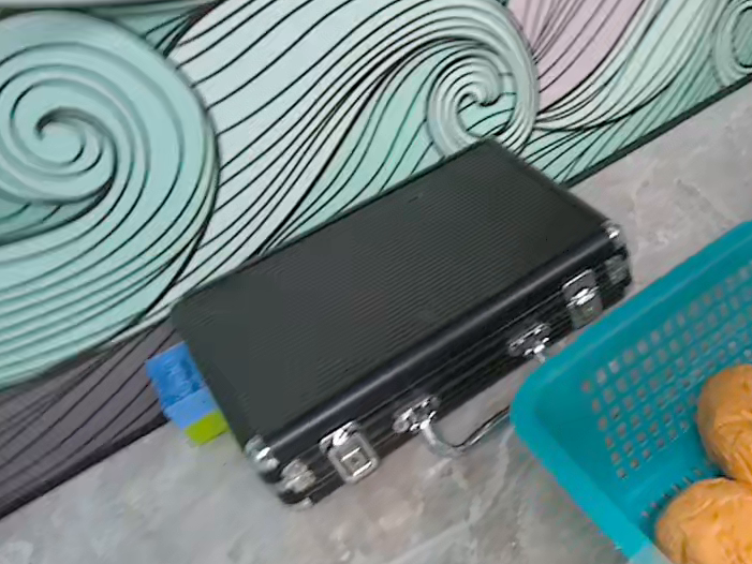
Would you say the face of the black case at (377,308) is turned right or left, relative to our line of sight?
left
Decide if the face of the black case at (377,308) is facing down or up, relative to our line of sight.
up
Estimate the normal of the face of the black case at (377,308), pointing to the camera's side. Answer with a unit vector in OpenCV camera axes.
x=-0.36, y=-0.73, z=-0.57
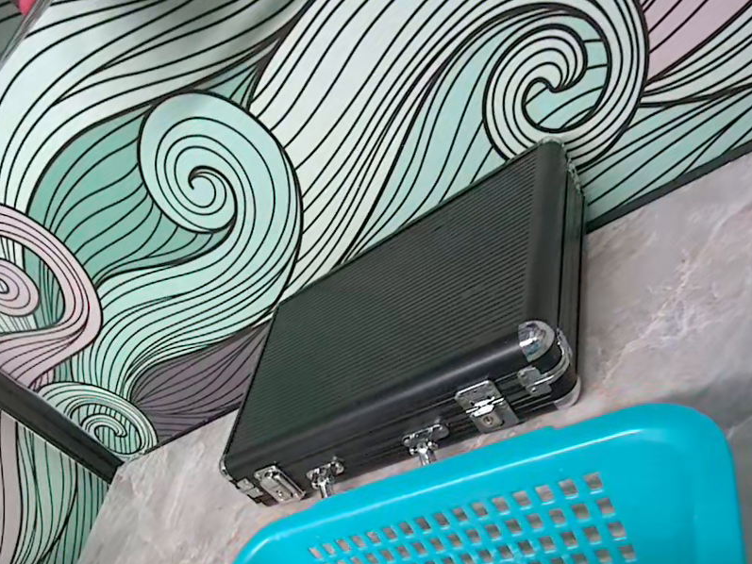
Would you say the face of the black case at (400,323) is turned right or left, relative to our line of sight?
left
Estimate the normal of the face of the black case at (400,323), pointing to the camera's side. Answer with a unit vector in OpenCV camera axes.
x=-0.58, y=-0.69, z=-0.43
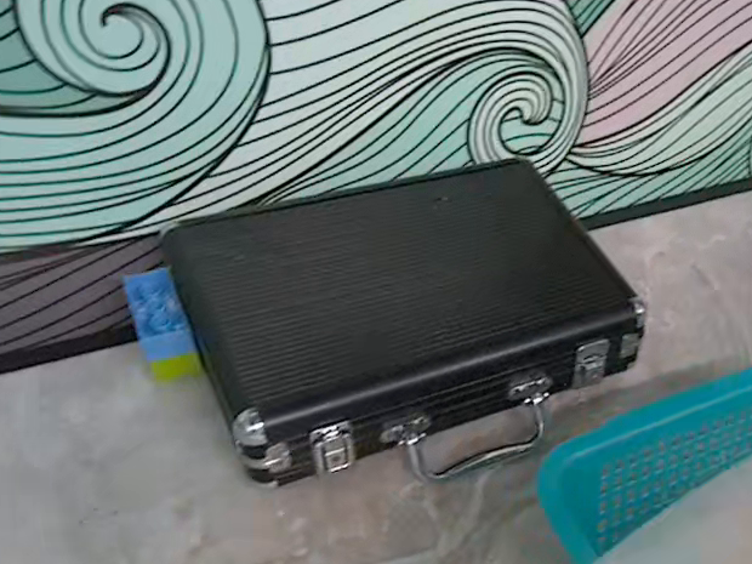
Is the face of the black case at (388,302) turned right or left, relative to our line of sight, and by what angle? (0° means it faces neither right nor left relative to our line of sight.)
left by 3 deg
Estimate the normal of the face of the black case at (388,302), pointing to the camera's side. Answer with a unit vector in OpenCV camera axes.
x=-0.04, y=-0.76, z=-0.65
